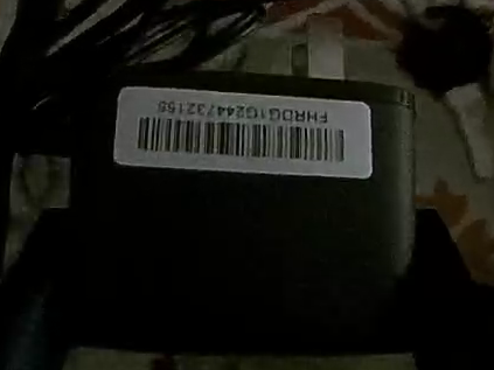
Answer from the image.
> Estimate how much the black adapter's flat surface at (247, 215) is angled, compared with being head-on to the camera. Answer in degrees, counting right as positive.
6
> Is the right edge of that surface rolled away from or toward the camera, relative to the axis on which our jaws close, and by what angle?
Away from the camera by 5°
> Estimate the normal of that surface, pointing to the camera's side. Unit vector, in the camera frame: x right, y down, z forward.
[0.11, -0.03, -0.99]
